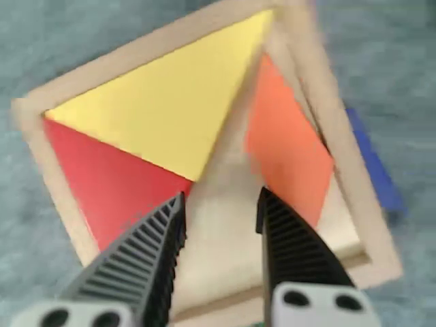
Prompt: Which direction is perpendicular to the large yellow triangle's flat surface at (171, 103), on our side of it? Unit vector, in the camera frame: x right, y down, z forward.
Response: x=-0.09, y=0.17, z=-0.98

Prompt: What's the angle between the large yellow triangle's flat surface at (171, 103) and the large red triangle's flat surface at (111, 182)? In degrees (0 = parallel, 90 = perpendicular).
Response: 2 degrees

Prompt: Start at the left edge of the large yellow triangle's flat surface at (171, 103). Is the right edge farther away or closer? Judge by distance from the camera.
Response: closer

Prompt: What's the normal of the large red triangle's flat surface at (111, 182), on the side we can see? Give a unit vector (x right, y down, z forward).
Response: x=-0.11, y=0.16, z=-0.98

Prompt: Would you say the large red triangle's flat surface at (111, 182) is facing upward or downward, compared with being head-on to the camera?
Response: down

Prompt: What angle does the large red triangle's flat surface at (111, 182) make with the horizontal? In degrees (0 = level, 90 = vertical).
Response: 3 degrees

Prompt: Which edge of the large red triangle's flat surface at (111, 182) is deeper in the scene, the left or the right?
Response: left

